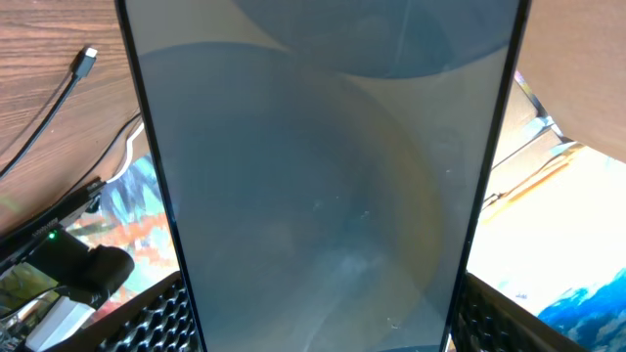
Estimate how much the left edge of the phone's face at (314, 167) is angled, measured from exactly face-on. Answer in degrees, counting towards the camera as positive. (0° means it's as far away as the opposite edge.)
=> -1
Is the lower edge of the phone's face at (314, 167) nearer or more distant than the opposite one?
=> more distant
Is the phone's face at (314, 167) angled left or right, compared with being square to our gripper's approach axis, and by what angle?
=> left by 1°
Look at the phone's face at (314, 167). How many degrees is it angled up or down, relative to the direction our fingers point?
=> up by 4°
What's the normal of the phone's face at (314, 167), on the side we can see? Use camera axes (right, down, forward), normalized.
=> (-0.02, 0.38, -0.92)
